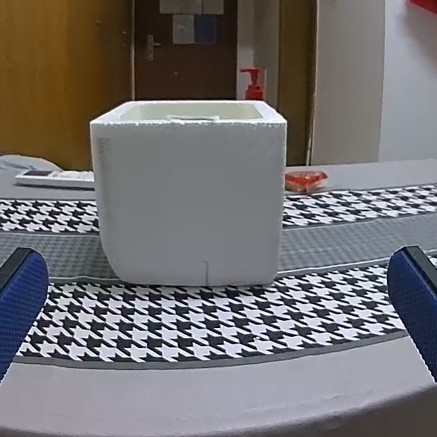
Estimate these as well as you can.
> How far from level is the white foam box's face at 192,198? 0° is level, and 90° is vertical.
90 degrees
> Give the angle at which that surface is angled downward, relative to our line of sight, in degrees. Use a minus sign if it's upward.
20
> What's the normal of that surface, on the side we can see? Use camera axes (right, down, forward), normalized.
(0.02, 0.38, -0.92)
